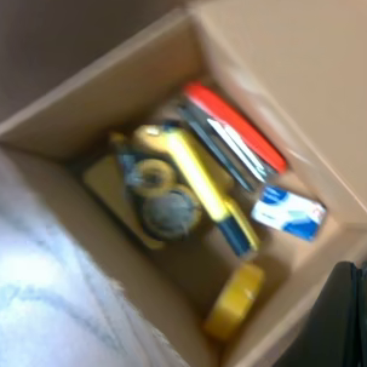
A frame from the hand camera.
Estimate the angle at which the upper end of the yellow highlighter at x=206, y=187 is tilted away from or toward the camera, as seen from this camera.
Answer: away from the camera by 4°
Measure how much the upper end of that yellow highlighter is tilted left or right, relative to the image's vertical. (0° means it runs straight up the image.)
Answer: left by 35°
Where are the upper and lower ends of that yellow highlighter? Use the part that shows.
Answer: x=159, y=119 and x=251, y=253
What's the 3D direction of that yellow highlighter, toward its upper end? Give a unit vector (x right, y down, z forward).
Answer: x=-0.54, y=-0.83, z=0.10
